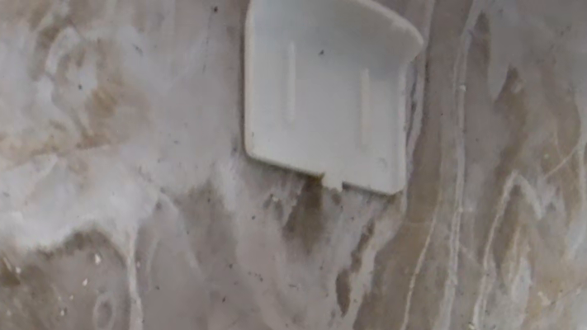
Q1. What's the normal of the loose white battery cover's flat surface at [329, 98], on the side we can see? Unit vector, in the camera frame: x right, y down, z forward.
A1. x=0.65, y=-0.42, z=-0.64

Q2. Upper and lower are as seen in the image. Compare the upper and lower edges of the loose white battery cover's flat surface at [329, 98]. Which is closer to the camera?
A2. lower

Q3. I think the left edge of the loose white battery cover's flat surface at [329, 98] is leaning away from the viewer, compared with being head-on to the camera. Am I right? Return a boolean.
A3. false

